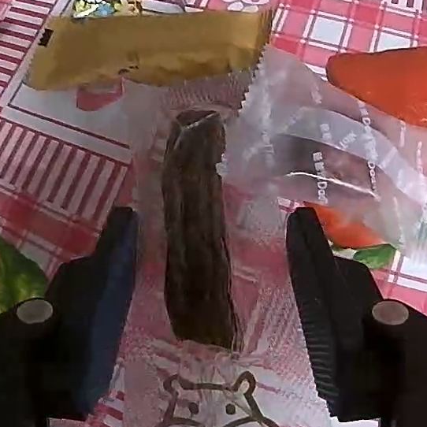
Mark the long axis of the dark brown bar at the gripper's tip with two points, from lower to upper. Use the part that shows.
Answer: <205, 354> and <188, 110>
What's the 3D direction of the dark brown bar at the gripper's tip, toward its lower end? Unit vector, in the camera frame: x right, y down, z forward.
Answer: [0.07, 0.99, -0.14]
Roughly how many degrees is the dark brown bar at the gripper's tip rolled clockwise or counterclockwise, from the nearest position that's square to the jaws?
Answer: 5° CCW
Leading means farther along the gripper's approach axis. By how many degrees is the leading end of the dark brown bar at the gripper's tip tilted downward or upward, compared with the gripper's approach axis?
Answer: 53° up
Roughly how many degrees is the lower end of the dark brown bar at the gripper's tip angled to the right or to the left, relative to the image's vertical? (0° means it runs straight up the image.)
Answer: 4° right
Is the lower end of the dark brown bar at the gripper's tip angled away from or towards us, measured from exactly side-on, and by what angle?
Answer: 7° towards
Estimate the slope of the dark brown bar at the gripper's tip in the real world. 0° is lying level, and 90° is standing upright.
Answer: 6°
